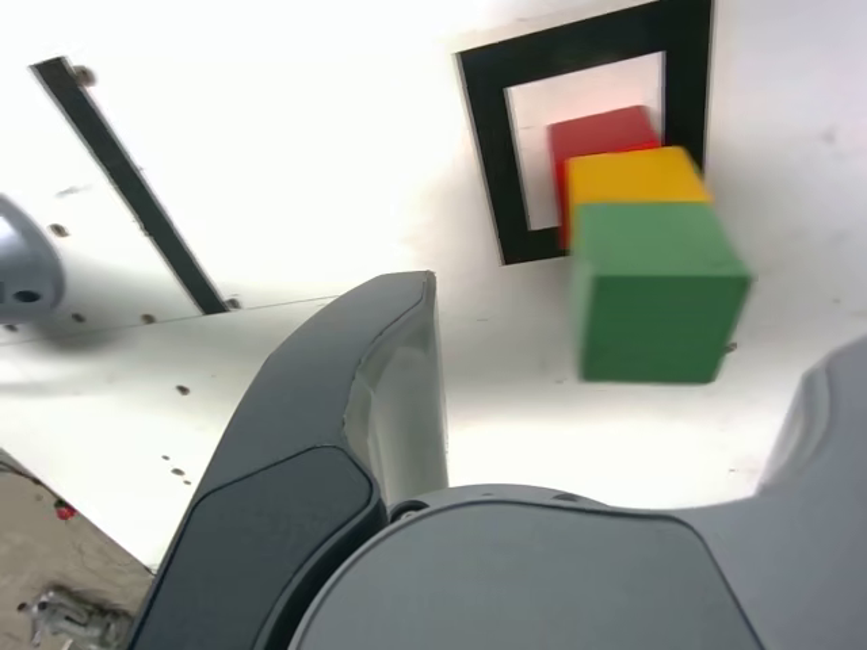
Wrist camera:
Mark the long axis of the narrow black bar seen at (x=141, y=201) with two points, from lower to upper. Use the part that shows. (x=217, y=316) and (x=46, y=60)
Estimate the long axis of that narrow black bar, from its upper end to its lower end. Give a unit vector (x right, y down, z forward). (0.27, 0.75, 0.60)
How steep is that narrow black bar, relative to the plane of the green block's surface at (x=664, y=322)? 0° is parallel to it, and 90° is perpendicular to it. 3 degrees
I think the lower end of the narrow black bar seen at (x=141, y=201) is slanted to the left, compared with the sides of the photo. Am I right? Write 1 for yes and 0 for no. 0
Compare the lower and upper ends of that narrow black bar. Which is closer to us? The upper end
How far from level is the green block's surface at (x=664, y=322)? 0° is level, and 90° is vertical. 5 degrees
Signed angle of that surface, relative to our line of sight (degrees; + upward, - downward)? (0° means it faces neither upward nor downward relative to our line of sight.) -38
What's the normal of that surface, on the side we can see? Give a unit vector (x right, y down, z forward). (-0.19, 0.61, -0.77)
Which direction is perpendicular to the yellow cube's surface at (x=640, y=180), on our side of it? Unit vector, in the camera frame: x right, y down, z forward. (-0.18, -0.78, -0.60)
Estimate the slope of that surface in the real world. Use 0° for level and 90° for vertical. 89 degrees
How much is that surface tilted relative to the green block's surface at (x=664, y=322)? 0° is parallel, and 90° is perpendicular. 88 degrees
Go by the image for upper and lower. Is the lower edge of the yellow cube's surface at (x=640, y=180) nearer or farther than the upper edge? Nearer
